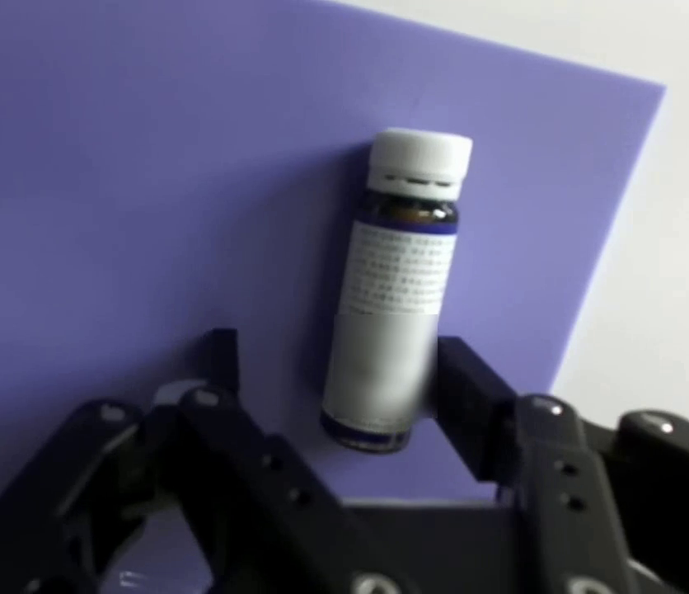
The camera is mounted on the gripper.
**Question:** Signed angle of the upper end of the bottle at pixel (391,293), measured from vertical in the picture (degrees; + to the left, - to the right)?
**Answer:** -12

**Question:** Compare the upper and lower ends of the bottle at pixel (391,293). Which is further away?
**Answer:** lower

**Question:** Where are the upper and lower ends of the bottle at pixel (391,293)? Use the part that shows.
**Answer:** (427,131) and (357,449)

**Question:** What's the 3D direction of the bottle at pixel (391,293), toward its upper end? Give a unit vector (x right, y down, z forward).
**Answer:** [0.19, -0.96, -0.22]

